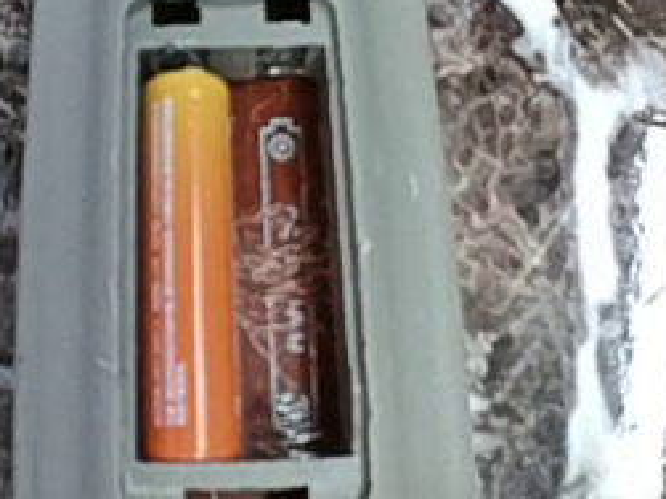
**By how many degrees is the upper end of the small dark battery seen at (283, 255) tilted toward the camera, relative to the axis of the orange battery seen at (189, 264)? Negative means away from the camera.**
-3

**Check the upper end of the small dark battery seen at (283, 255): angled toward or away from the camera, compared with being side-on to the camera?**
away from the camera

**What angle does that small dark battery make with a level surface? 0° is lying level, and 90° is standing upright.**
5°

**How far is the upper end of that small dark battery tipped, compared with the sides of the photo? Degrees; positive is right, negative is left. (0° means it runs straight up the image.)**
-3

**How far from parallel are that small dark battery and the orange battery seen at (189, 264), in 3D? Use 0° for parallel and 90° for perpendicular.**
3°

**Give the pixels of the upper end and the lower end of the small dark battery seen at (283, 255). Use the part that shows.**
(274, 53) and (291, 456)

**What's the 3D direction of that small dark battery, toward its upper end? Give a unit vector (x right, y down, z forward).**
(-0.07, -0.94, 0.32)

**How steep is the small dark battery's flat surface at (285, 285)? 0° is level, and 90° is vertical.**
6°

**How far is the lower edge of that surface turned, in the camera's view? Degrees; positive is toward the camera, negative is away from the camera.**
17

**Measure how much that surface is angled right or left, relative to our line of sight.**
2° right

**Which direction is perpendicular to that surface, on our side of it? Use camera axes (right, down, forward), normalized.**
(0.09, -0.32, -0.94)

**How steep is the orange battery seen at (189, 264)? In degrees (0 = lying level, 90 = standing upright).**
2°

